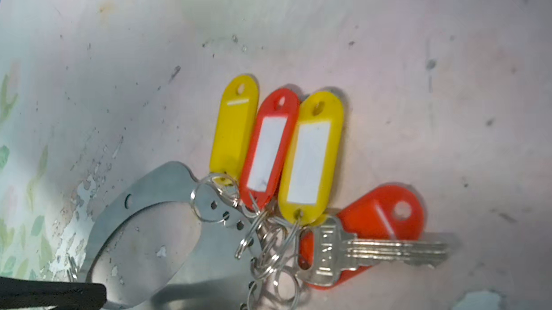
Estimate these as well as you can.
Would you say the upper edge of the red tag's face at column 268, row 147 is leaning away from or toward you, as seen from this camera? away
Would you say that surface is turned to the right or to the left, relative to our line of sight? left
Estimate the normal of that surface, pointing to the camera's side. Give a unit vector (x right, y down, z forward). x=-0.59, y=-0.33, z=-0.74
